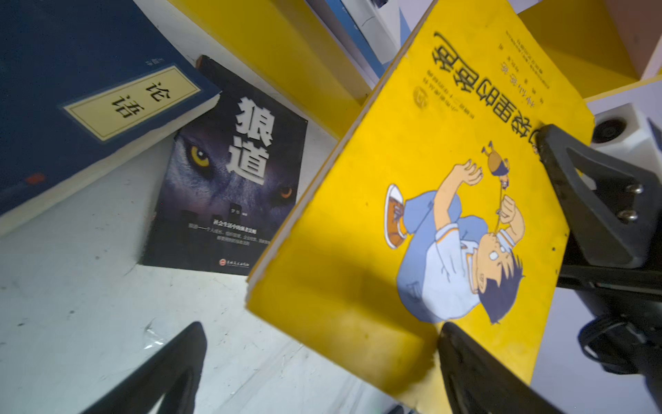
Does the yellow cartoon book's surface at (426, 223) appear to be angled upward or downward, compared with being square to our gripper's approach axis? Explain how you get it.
Normal (right, down, forward): [0.40, -0.10, -0.91]
Fingers: [-0.03, -0.46, 0.89]
Result: up
